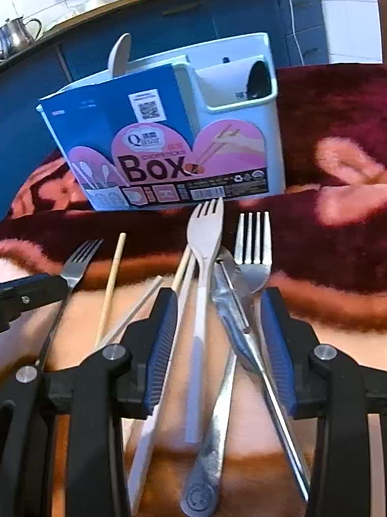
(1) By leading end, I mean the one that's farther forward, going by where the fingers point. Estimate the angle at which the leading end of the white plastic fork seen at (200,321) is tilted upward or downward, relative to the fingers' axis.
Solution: Upward by 30 degrees
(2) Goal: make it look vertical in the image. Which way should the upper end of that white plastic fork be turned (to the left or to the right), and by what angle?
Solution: Turn it to the left by 4 degrees
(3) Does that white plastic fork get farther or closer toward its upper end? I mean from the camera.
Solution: Farther
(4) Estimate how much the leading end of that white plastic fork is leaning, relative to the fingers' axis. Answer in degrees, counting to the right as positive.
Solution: 2
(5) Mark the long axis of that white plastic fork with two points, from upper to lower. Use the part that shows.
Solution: (209,197) and (192,443)
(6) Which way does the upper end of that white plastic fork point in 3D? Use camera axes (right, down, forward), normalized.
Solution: (0.09, -0.80, 0.60)
